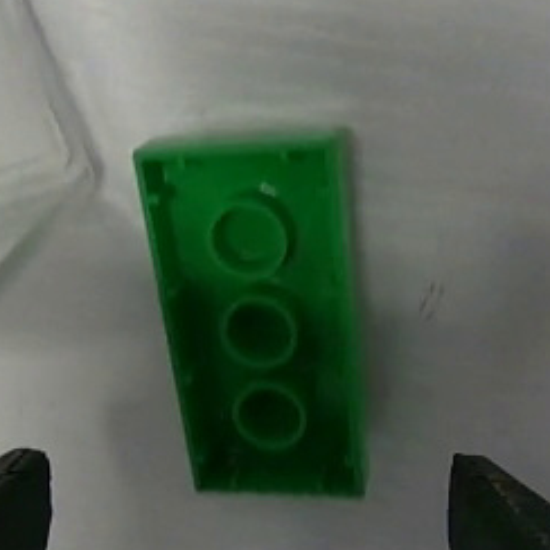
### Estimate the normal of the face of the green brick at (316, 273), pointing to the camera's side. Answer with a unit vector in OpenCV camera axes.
x=-0.21, y=0.35, z=-0.91

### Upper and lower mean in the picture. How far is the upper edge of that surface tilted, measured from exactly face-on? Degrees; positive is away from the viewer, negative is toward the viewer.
-21

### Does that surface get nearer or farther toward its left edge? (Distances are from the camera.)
Farther.

